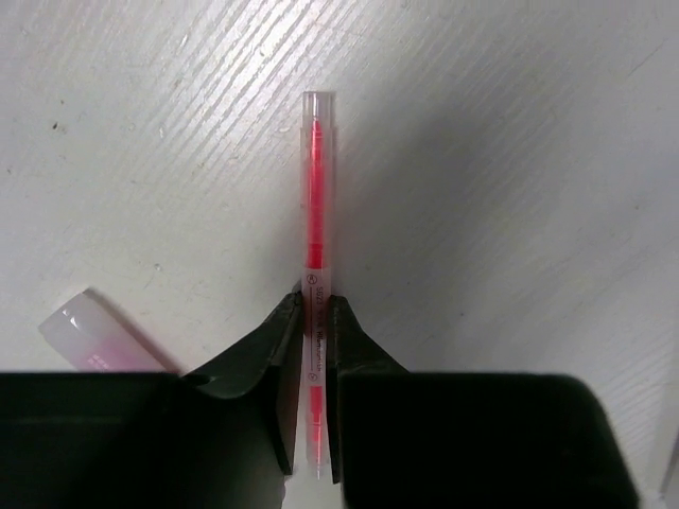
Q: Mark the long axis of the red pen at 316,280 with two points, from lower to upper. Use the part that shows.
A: 315,477 and 318,91
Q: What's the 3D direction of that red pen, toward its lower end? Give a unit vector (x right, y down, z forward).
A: (-0.03, 0.92, 0.38)
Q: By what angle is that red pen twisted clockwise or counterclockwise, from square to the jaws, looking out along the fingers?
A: Clockwise by 2 degrees
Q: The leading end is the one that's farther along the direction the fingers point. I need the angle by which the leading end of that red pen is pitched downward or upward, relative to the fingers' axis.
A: Upward by 62 degrees
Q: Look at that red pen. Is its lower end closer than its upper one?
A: Nope
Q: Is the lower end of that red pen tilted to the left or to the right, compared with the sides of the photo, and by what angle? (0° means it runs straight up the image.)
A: 0 degrees
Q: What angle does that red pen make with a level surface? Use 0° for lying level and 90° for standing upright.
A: 1 degree
